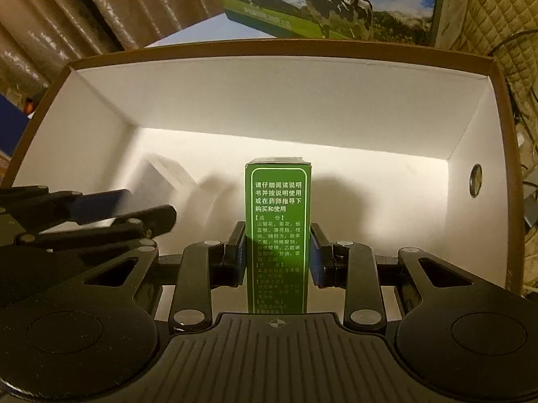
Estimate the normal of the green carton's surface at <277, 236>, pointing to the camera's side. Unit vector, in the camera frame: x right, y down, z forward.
[-0.03, 0.09, -1.00]
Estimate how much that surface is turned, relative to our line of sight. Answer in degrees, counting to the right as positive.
0
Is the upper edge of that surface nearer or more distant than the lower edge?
Nearer.
